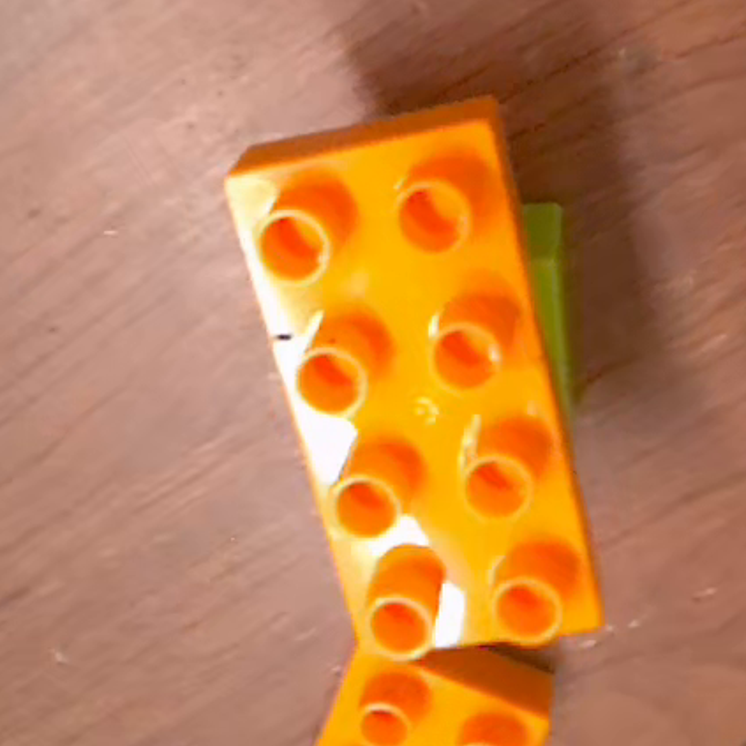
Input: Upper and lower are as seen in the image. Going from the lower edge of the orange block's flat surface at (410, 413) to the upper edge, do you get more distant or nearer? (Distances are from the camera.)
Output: Nearer
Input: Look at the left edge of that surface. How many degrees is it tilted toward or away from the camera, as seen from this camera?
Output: 10° away
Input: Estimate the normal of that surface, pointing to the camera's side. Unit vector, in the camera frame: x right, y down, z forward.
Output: (-0.19, 0.35, -0.92)
